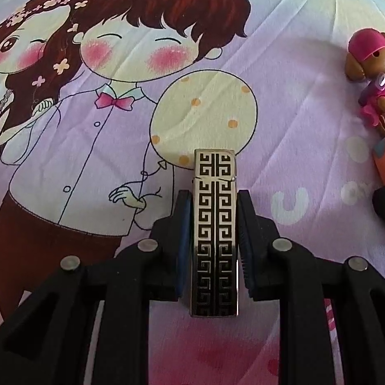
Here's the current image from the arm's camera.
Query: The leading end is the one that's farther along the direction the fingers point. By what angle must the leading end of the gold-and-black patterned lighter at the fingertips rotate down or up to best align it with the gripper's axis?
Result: Turn it down by 47 degrees
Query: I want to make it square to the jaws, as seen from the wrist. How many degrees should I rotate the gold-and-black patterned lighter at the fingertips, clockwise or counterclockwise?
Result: Turn it counterclockwise by 1 degree
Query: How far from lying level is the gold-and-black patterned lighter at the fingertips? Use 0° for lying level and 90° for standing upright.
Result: 1 degree
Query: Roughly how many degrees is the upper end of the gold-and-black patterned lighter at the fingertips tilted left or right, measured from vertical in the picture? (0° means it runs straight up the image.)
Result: Right by 1 degree
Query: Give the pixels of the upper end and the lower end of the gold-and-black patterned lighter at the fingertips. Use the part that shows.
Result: (215, 148) and (213, 317)
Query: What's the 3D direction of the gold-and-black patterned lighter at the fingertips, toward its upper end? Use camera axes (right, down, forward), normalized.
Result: [0.04, -0.97, 0.26]
